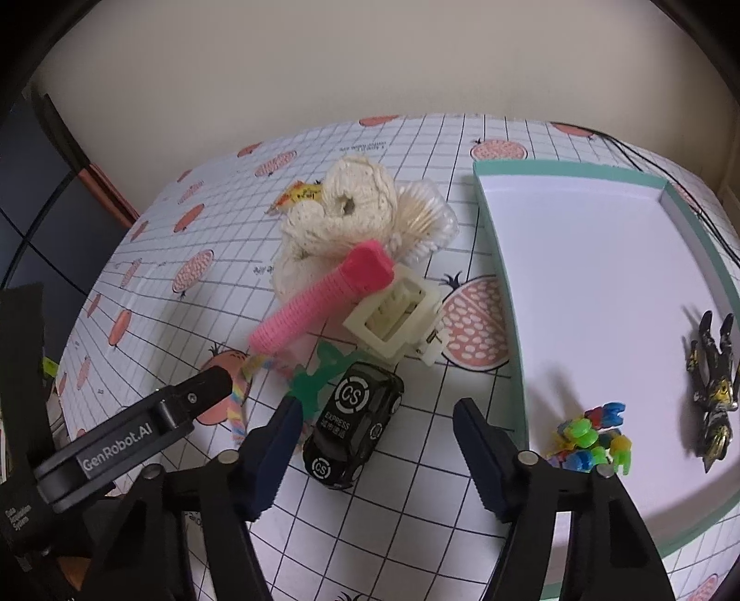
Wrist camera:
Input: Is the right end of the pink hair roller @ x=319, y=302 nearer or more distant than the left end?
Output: Nearer
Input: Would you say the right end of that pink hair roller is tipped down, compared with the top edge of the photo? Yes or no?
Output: No
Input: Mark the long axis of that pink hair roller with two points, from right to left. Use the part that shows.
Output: x=388, y=255 and x=251, y=351
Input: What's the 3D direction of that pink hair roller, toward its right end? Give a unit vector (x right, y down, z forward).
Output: [0.81, -0.51, -0.30]
